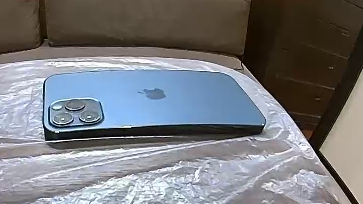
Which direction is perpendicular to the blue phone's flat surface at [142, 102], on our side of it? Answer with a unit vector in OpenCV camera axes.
x=0.19, y=-0.83, z=-0.53
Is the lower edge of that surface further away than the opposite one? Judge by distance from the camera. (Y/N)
N
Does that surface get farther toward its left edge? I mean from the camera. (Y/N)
N
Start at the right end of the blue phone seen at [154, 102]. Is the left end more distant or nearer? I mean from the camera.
Nearer.
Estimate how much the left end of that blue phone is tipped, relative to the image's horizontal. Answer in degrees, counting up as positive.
1
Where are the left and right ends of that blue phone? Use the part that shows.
[40, 106] and [266, 110]
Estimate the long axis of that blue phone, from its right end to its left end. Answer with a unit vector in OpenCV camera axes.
x=-0.95, y=-0.02, z=-0.30
